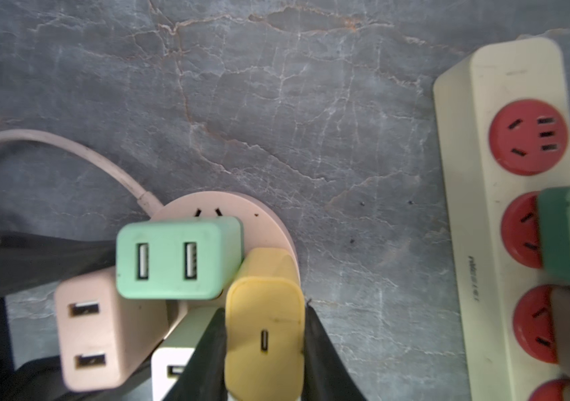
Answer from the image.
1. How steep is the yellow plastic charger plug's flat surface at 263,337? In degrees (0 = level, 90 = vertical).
4 degrees.
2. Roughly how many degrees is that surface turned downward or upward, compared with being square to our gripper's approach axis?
Up by 31 degrees.
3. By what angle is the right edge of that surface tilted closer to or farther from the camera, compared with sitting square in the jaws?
Closer by 3 degrees.
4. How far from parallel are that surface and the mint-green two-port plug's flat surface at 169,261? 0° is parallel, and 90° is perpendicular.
1 degree.
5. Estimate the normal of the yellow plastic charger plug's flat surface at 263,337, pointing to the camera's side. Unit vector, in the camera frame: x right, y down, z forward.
[0.05, -0.06, -1.00]
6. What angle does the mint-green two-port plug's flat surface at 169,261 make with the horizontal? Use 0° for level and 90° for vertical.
5 degrees.
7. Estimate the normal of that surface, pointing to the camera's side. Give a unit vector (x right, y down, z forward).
[0.07, -0.07, -1.00]
